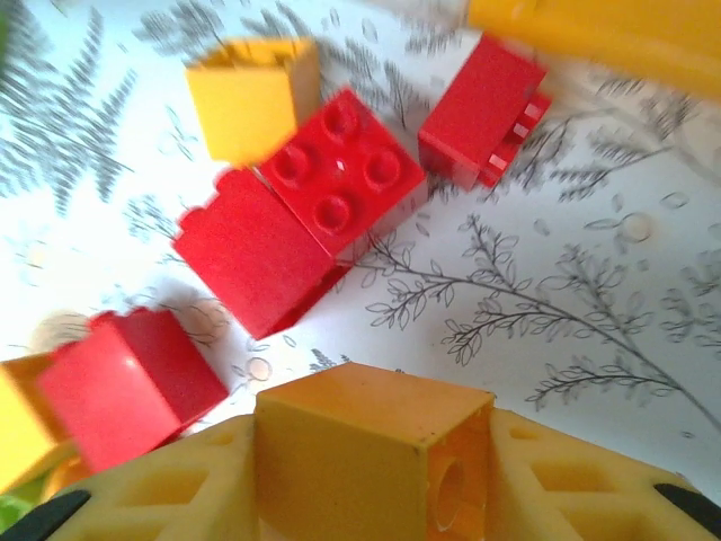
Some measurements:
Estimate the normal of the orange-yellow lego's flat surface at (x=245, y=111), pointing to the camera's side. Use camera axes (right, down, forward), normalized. x=-0.18, y=0.64, z=-0.75
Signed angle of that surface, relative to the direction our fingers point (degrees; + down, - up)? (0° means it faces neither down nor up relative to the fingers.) 15
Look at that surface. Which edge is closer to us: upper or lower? upper
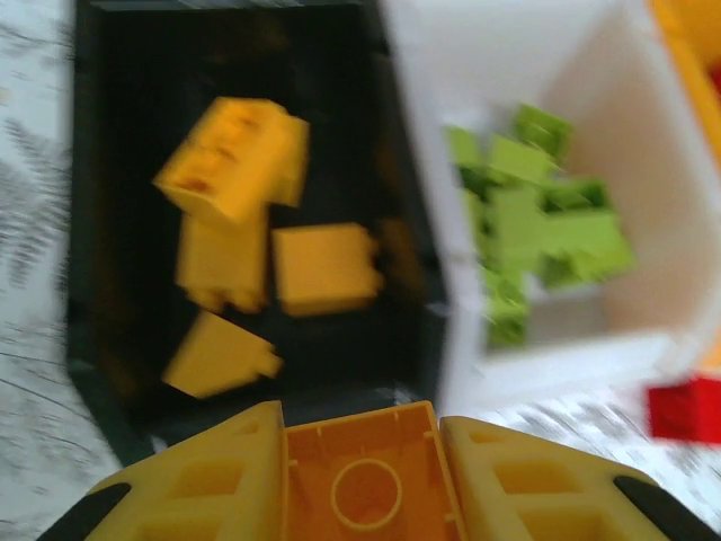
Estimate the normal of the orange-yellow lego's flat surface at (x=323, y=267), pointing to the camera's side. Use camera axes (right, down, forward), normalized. x=0.11, y=-0.27, z=-0.96
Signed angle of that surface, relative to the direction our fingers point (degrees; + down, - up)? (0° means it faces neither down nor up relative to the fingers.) -41
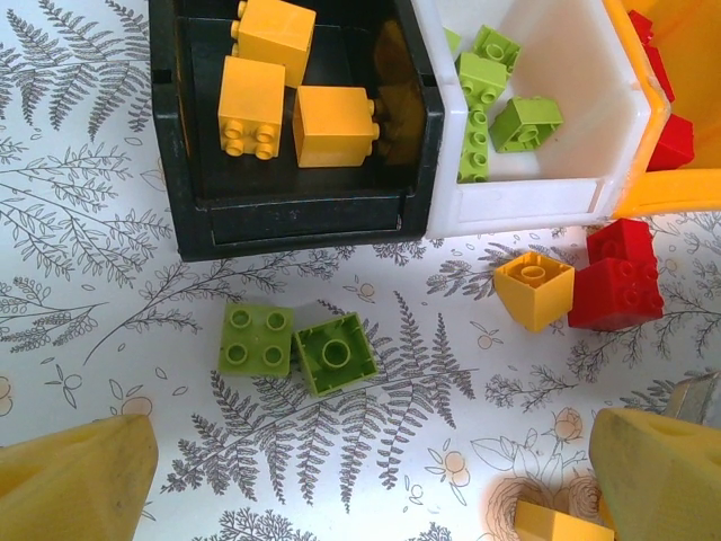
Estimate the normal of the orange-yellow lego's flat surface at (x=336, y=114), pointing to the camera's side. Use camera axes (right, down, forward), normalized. x=0.24, y=-0.29, z=-0.93
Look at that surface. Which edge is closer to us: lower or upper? lower
